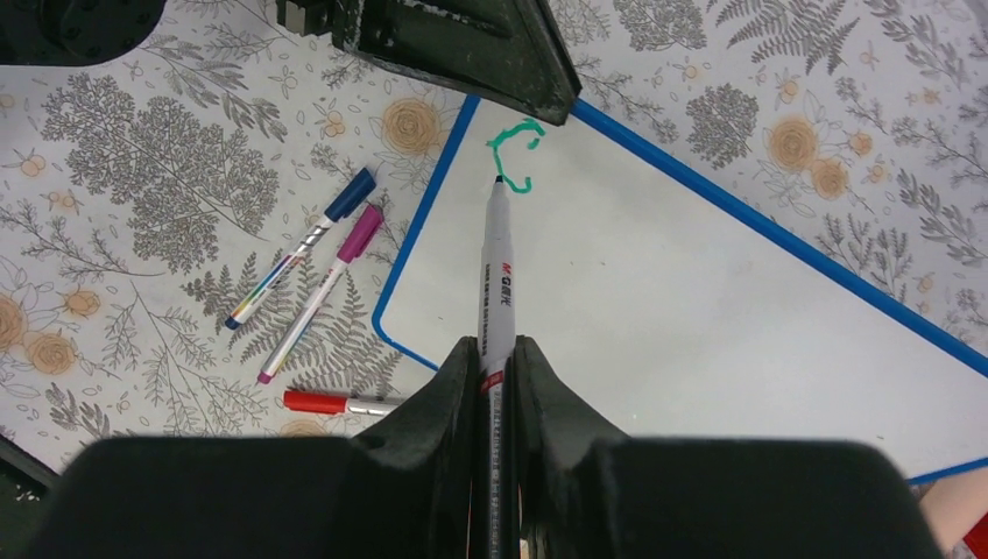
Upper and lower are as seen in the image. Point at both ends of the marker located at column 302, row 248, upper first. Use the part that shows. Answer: column 372, row 174 and column 227, row 327
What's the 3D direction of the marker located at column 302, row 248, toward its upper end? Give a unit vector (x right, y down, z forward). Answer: x=0.68, y=-0.73, z=0.03
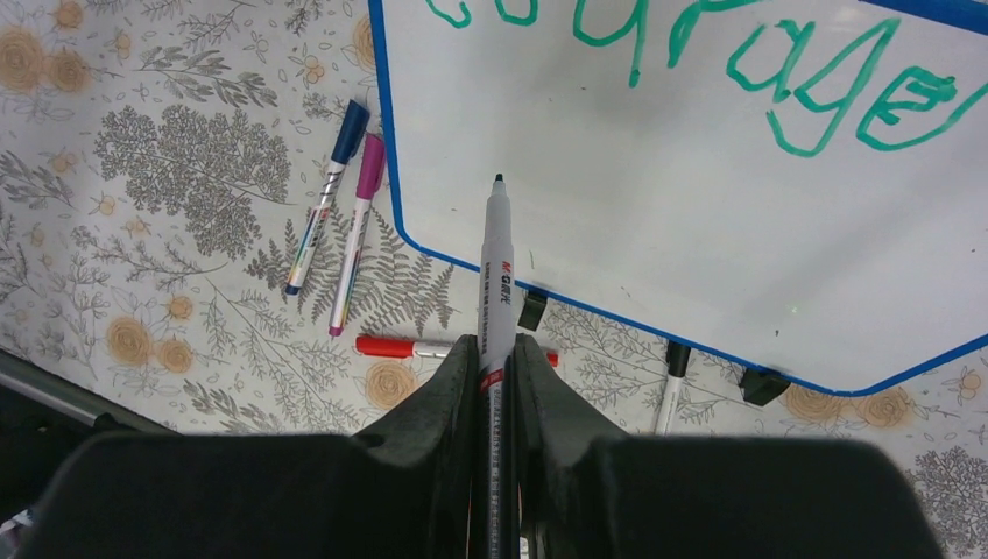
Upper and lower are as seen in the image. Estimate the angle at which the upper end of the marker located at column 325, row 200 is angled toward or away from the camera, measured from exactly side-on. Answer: Toward by 11°.
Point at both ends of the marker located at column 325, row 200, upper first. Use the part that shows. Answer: column 361, row 104 and column 290, row 295
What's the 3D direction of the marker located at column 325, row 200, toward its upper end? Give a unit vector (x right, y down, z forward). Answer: x=0.41, y=-0.89, z=-0.19
